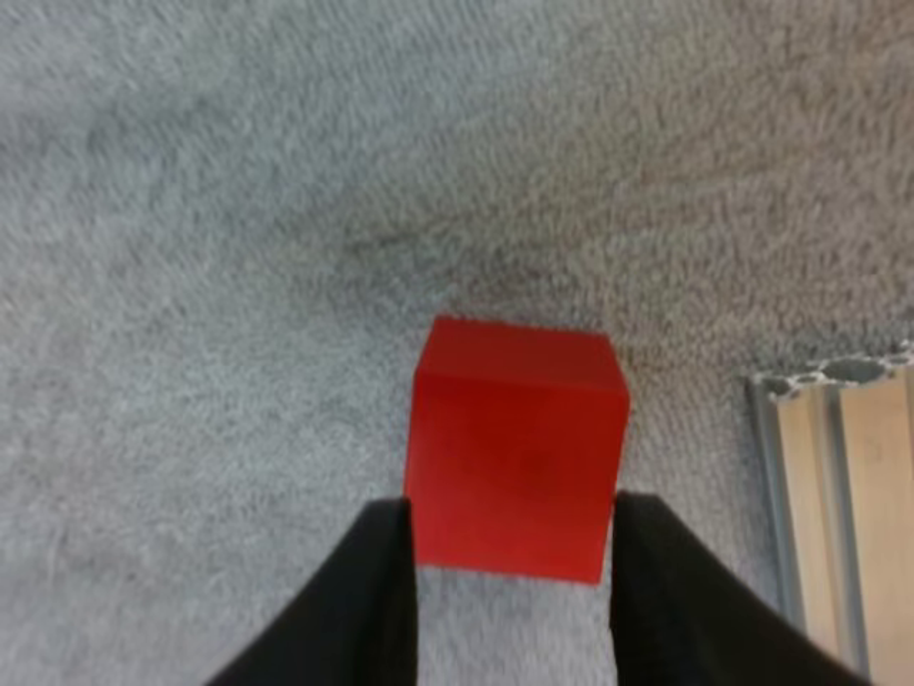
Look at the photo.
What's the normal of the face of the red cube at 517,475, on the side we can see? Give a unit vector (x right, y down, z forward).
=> x=-0.05, y=0.25, z=-0.97
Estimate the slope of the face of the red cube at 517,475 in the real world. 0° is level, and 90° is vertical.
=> 2°
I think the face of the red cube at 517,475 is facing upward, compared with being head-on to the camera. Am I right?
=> nope
